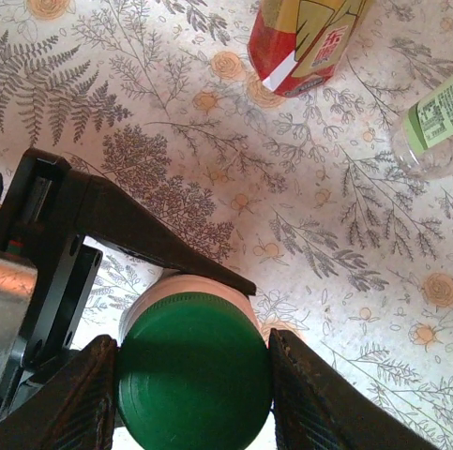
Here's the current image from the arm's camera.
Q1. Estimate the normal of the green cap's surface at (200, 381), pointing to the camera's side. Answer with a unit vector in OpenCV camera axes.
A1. (0.16, -0.16, -0.97)

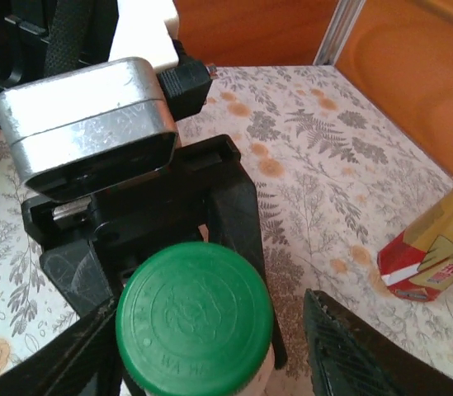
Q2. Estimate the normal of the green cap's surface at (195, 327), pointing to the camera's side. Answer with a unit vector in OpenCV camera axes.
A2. (0.05, -0.49, -0.87)

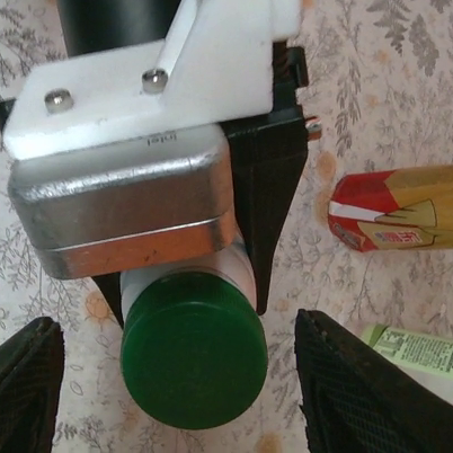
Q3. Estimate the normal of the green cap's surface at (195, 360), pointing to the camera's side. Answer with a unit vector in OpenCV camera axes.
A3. (0.11, 0.28, -0.95)

